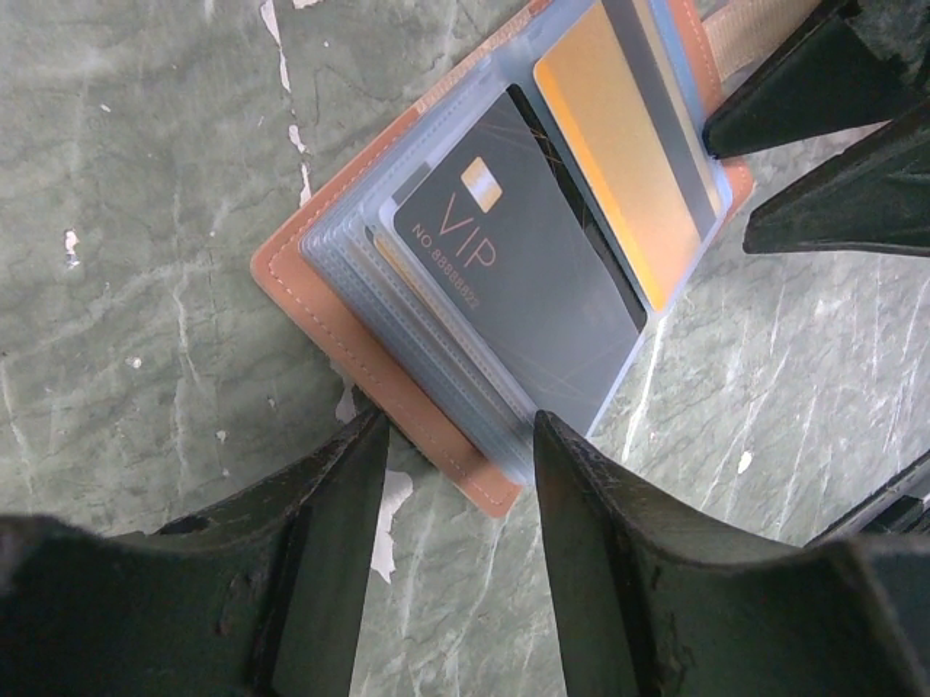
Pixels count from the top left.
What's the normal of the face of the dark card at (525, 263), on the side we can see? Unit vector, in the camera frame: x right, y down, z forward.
(0.62, 0.09, -0.78)
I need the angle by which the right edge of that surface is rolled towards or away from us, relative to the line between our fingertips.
39 degrees away from us.
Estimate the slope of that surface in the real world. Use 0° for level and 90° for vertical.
8 degrees.
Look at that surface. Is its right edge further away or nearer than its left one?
Further away.
